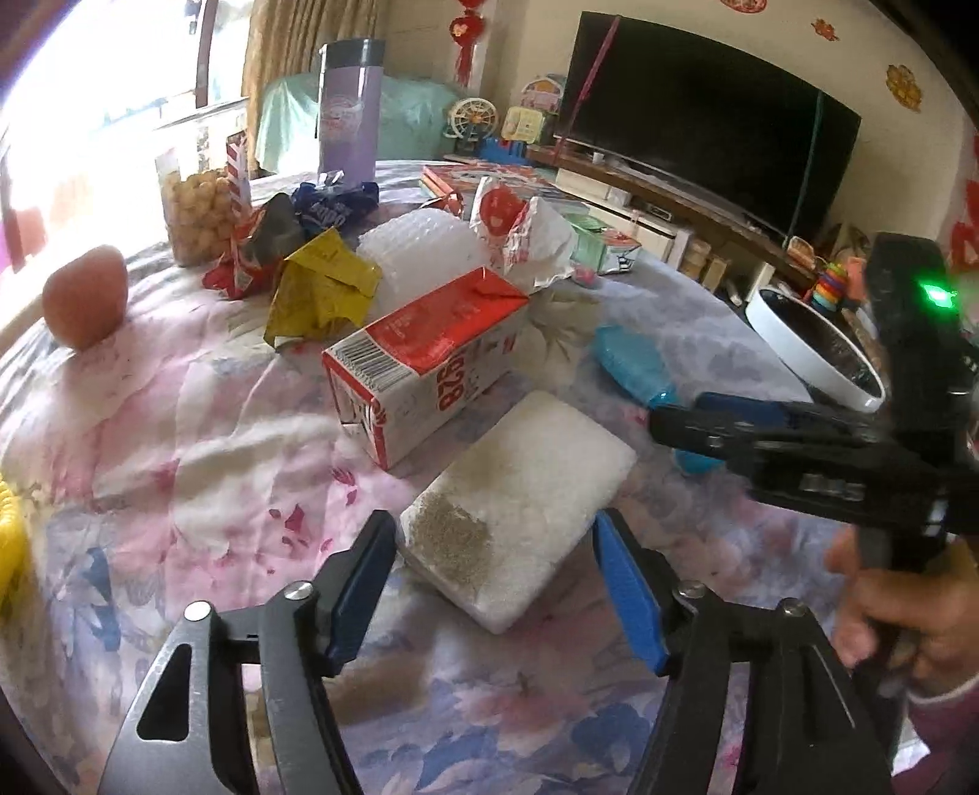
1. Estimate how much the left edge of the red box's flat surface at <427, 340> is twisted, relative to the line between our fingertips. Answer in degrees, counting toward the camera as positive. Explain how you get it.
Normal (right, down, forward): (0.19, -0.56, -0.81)
Line between the fingertips: (1.00, 0.01, 0.00)
Result: 11
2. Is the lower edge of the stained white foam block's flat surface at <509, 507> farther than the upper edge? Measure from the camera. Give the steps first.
Normal (right, down, forward): (0.04, -0.64, -0.77)
Result: Nope
